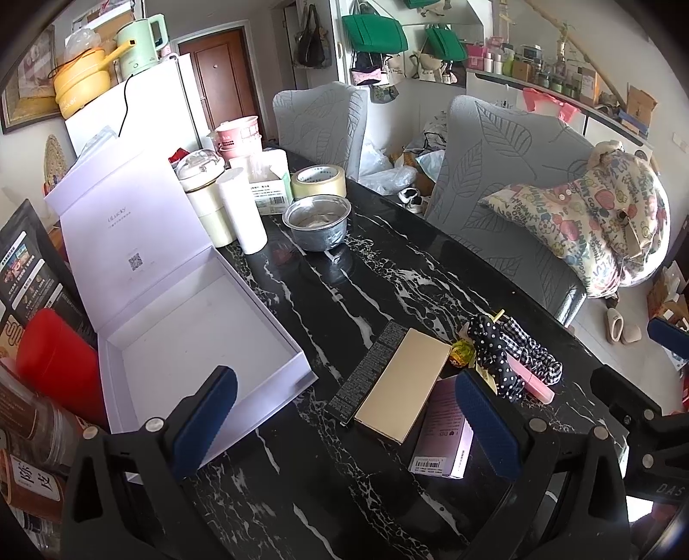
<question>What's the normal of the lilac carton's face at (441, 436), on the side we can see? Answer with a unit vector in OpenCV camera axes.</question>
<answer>x=-0.79, y=-0.59, z=-0.16</answer>
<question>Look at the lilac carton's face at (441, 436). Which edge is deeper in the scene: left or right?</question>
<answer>The left edge.</answer>
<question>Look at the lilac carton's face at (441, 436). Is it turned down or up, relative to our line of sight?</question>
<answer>Up.</answer>
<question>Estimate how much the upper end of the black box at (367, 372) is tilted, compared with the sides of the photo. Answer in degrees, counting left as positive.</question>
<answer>-33</answer>
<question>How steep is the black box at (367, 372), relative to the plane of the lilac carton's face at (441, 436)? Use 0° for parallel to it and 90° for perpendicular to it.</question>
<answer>8 degrees.</answer>
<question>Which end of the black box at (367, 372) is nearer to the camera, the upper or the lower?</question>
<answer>The lower end.</answer>
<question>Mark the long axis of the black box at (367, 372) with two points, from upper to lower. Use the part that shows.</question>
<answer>(398, 322) and (334, 420)</answer>
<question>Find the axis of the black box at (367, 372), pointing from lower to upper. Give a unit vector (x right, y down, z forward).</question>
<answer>x=0.55, y=-0.64, z=0.54</answer>
